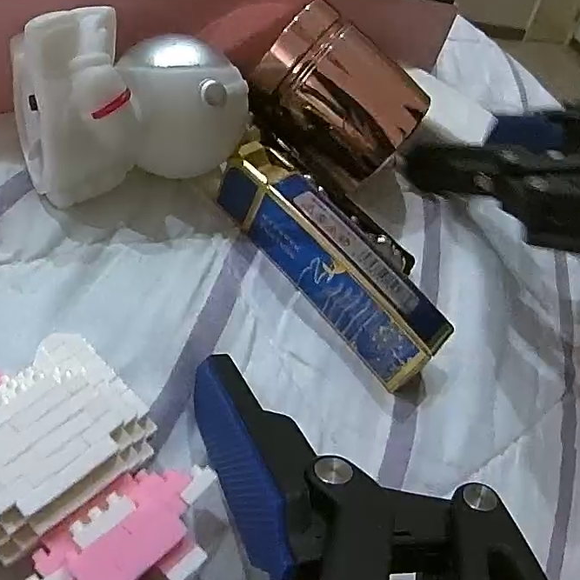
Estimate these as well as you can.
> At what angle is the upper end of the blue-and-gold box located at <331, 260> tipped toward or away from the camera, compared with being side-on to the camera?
away from the camera by 13°
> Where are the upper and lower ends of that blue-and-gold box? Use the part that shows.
<229, 159> and <425, 366>
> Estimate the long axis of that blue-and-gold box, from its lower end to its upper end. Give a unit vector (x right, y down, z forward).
(-0.67, -0.71, 0.22)
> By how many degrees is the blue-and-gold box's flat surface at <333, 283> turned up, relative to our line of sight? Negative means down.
-20
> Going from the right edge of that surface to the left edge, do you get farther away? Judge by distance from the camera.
yes
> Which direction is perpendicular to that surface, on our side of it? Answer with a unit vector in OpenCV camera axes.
(-0.56, 0.30, -0.77)
